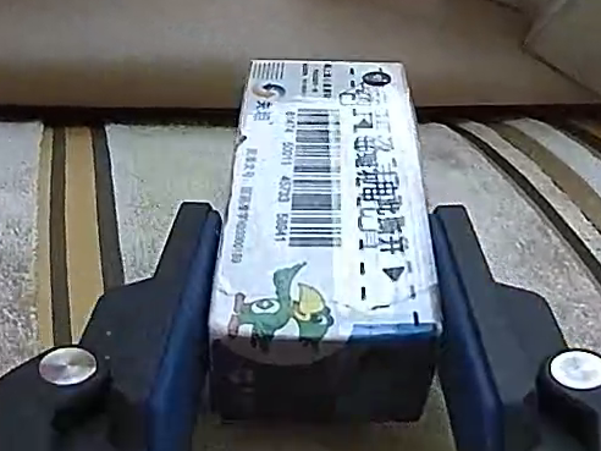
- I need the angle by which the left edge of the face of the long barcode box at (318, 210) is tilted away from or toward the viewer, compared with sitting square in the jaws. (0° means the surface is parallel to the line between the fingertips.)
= 0°
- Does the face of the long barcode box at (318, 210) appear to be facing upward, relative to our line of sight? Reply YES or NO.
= YES
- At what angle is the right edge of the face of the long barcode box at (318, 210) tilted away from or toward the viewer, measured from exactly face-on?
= away by 1°
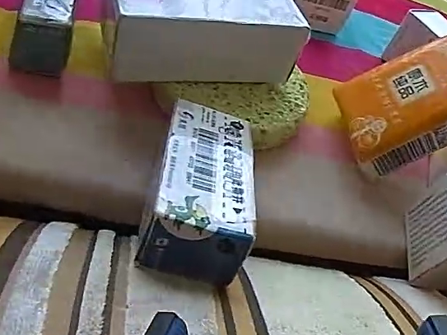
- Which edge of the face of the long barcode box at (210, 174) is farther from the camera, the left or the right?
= right
